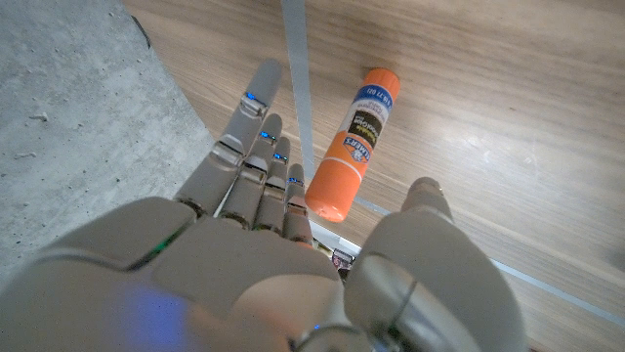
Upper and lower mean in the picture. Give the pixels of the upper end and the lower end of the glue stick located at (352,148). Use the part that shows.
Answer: (390,70) and (320,216)
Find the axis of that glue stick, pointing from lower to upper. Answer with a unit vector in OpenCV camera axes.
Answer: [0.46, -0.81, 0.37]
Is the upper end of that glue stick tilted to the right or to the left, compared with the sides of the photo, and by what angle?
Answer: 25° to the right
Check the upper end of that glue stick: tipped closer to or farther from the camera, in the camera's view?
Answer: farther from the camera
